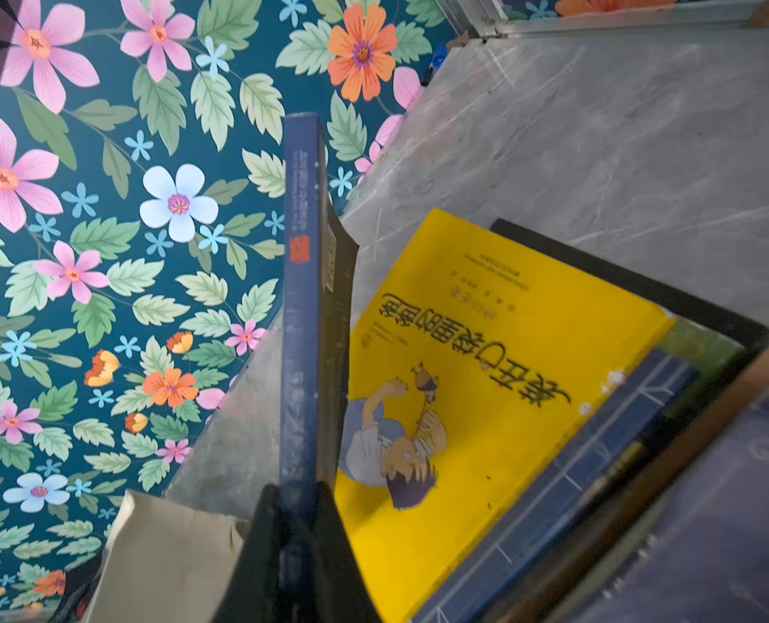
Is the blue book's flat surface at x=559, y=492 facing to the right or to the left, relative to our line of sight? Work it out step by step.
Normal (right, down, forward): x=-0.50, y=-0.22, z=-0.84
Result: left
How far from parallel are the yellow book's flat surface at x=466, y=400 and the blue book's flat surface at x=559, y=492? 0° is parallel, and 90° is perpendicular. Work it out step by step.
Normal (right, down, forward): x=-0.59, y=-0.30, z=-0.75
Other normal: x=-0.50, y=-0.22, z=-0.84
Result: 8°
